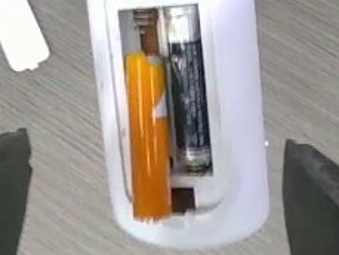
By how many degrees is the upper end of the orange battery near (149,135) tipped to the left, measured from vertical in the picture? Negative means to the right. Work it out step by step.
Ends: upper (146,52); lower (151,220)
Result: 2
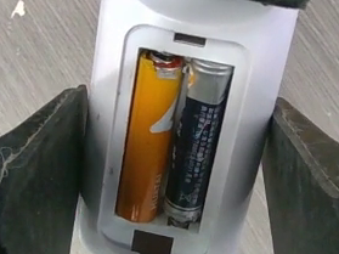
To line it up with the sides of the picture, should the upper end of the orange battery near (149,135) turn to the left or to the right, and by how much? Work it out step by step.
Ends: upper (162,52); lower (136,222)
Result: turn it 9° left
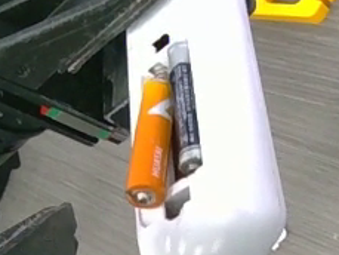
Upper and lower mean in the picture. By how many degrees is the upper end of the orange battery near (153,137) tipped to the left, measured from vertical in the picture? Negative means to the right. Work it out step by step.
Ends: upper (160,65); lower (145,208)
Result: -6
